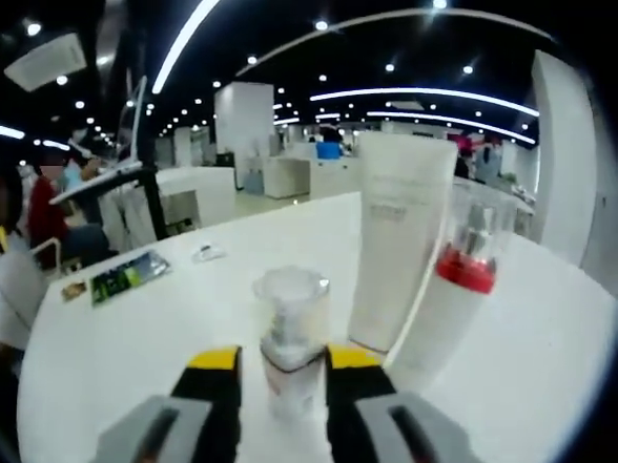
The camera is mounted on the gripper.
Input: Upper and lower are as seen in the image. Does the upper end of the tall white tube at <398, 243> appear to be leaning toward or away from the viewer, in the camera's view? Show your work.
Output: Ends: upper <408, 135>; lower <369, 348>
Axis, lower to upper (right, down, forward): [0.02, -0.94, -0.34]
Result: Toward the viewer.
